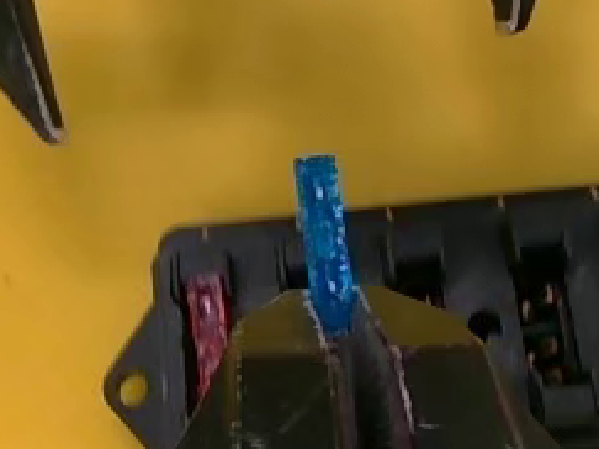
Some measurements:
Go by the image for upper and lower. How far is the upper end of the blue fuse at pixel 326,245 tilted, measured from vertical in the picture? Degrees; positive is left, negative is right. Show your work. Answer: Ends: upper 313,157; lower 338,334
Result: 8
